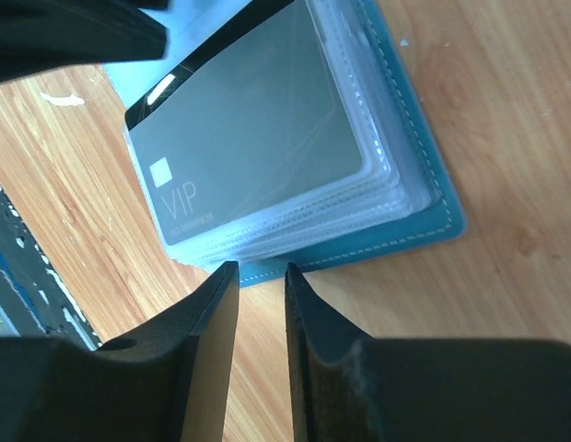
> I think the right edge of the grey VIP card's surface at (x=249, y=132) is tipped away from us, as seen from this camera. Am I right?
no
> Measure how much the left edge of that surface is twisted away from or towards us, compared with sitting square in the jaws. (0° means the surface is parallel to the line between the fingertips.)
34° away from us
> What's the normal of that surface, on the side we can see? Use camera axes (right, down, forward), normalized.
(-0.54, 0.23, -0.81)
